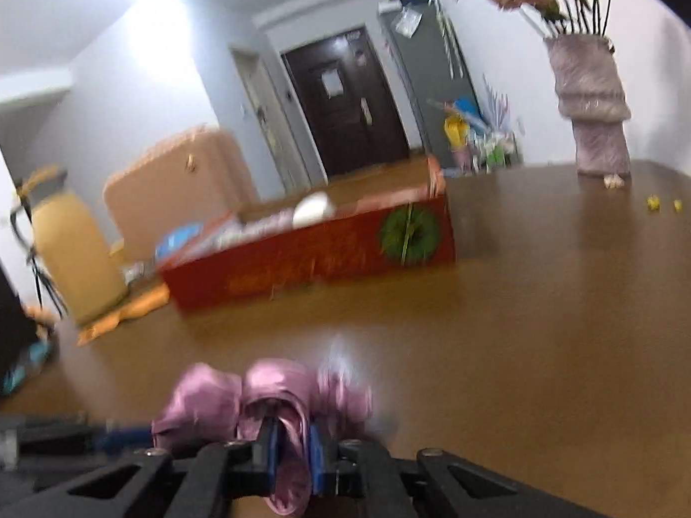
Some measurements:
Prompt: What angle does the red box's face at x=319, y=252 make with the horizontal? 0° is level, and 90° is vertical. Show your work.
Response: Normal (right, down, forward): x=-0.15, y=0.44, z=-0.89
Up: x=-0.28, y=-0.90, z=-0.34
Result: 87 degrees

